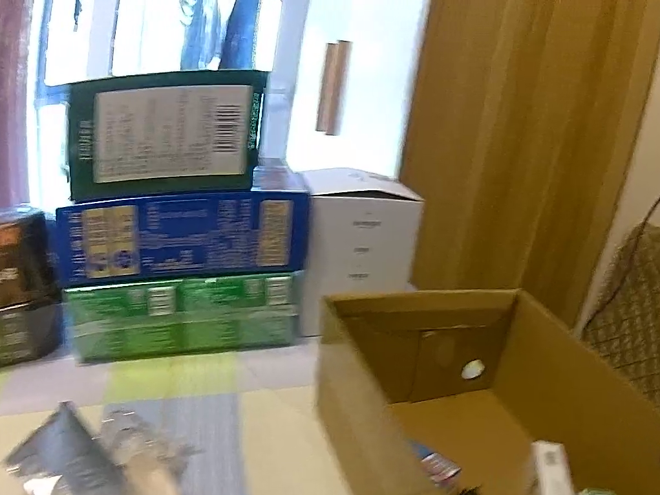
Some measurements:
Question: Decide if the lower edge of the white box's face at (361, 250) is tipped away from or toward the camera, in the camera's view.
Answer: away

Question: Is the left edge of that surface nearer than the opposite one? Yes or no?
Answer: yes

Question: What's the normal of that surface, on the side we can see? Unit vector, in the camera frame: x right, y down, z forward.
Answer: (0.25, 0.33, -0.91)

